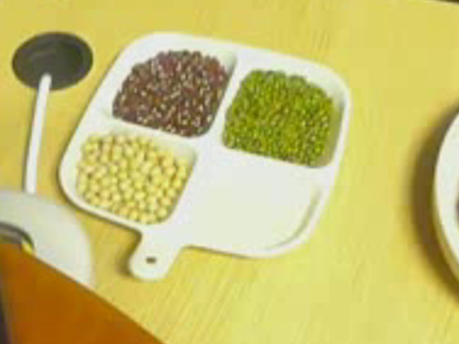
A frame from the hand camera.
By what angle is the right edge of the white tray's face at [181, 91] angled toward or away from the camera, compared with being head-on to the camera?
3 degrees away

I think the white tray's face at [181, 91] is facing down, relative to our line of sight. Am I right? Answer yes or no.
no

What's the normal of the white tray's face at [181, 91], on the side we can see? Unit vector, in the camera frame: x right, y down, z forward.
(0.10, -0.51, -0.85)

